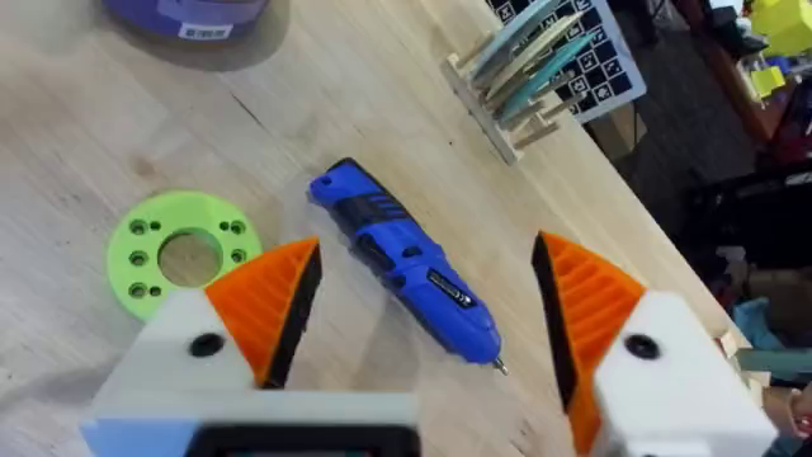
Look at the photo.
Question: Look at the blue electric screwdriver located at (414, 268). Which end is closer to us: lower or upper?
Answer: upper

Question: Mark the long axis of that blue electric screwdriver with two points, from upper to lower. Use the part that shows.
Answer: (327, 167) and (504, 374)

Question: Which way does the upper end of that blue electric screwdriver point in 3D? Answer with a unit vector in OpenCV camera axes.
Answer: [-0.64, -0.76, -0.13]

